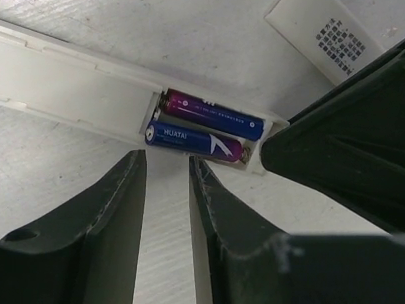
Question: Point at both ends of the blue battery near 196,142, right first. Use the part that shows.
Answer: 248,154 and 145,130

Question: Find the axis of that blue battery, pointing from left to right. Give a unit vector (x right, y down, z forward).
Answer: [0.89, 0.19, 0.42]

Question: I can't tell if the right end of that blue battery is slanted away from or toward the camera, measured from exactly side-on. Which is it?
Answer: Away

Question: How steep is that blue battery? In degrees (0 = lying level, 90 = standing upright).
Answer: 7°

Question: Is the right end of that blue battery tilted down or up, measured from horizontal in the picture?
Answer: Down

